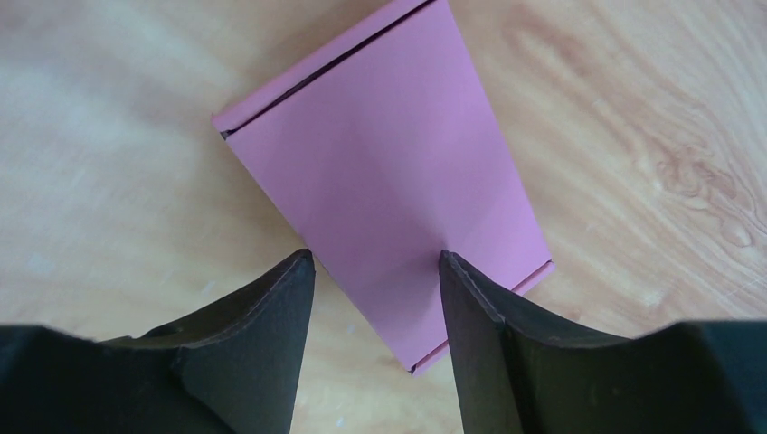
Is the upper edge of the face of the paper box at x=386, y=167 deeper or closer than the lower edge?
closer

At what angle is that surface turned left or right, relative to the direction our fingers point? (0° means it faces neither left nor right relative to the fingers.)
right by 20 degrees

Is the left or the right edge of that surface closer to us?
the left edge

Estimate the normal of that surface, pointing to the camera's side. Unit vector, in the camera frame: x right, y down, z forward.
[0.31, 0.34, -0.89]

